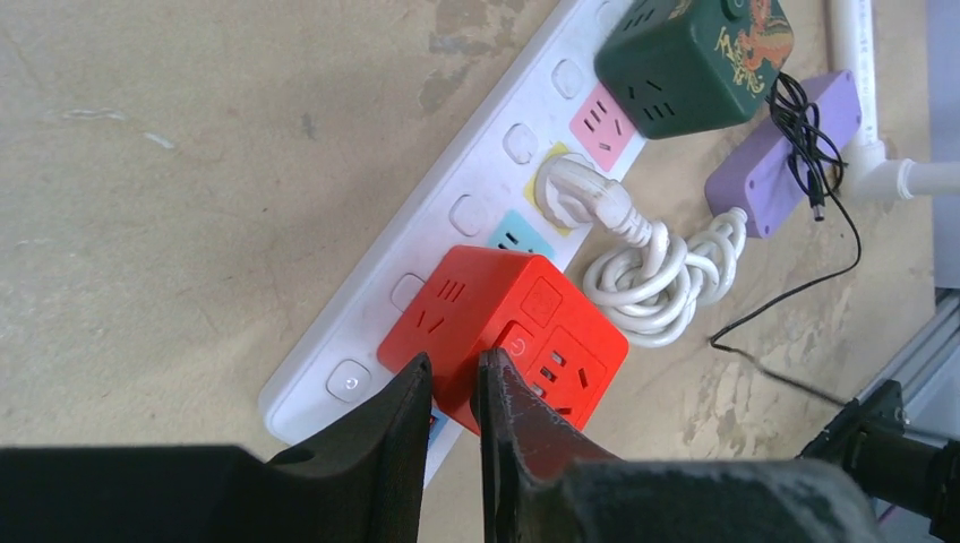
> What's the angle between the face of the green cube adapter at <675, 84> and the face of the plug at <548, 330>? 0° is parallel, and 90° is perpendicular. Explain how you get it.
Normal (right, down, forward): (-0.56, 0.79, -0.27)
Other normal: (0.45, 0.03, -0.89)
Result: 90 degrees
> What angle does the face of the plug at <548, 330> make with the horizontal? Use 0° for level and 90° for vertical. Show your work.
Normal (right, down, forward): (0.45, 0.03, -0.89)
Up: (0.50, 0.08, -0.86)
Result: 5 degrees
